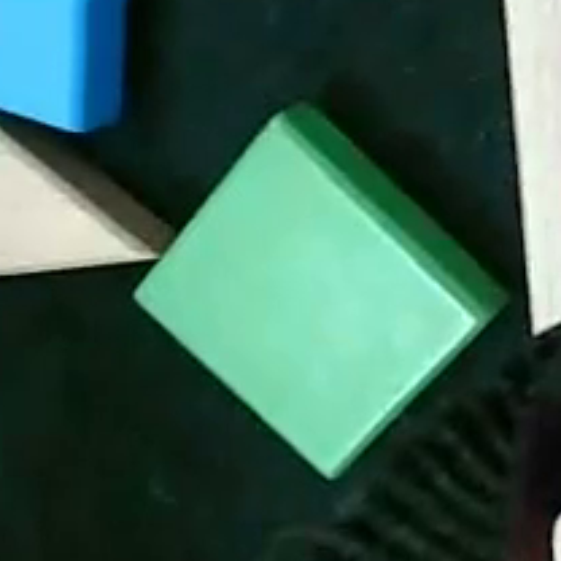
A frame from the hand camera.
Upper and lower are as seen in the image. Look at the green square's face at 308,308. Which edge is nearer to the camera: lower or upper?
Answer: Upper.
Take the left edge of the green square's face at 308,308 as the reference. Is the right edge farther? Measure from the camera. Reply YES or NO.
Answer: NO
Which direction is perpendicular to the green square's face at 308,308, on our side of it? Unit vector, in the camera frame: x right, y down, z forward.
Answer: [-0.50, 0.33, -0.80]
